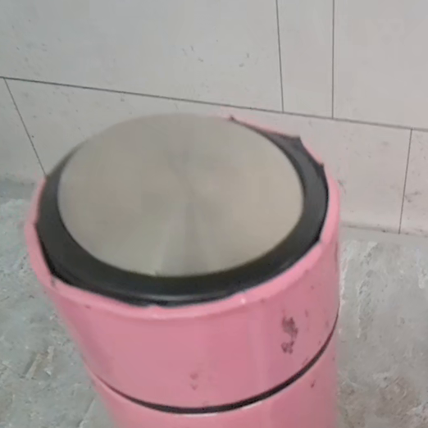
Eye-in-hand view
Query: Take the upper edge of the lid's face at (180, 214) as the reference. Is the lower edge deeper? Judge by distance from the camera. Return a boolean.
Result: False
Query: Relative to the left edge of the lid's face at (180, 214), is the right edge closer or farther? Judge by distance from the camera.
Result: Closer
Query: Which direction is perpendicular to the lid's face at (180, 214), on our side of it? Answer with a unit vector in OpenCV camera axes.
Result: (-0.10, -0.71, -0.69)
